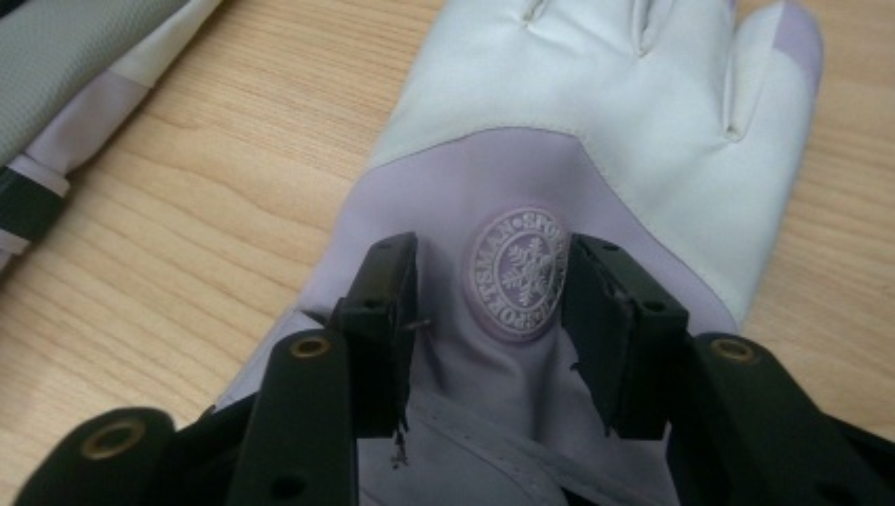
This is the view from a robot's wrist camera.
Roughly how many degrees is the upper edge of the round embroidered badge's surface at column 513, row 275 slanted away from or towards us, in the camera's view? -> Away by 5°.
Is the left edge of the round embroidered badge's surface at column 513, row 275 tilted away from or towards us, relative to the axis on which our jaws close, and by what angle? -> 0°.
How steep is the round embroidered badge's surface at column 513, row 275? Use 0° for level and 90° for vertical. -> 13°.
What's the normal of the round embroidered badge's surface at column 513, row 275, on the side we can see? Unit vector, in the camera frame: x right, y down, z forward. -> x=0.01, y=-0.14, z=-0.99
